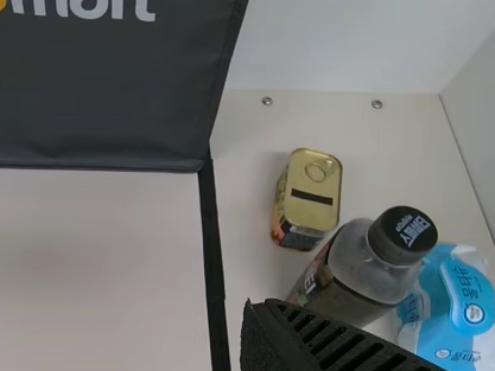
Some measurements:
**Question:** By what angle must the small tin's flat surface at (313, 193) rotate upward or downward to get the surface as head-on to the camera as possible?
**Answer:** turn it 35° downward

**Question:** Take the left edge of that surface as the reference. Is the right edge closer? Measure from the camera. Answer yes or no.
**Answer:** no

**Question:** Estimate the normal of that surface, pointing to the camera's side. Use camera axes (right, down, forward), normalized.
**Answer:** [0.26, -0.56, -0.79]

